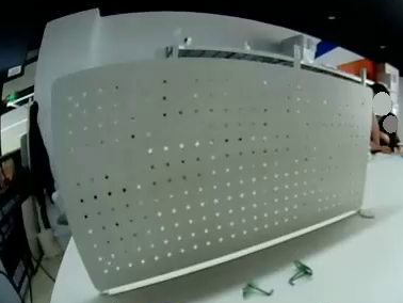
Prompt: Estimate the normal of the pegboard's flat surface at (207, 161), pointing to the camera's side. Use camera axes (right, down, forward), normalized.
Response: (0.27, 0.10, -0.96)

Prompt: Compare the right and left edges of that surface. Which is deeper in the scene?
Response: Right.

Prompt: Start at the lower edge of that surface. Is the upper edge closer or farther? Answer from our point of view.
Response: Closer.

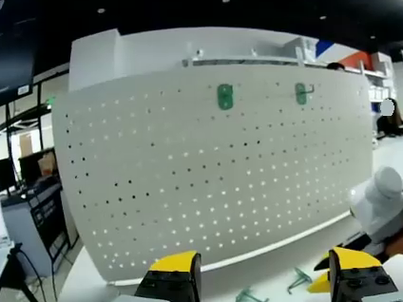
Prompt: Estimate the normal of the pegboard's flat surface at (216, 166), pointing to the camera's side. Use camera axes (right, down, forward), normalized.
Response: (0.14, 0.10, -0.99)

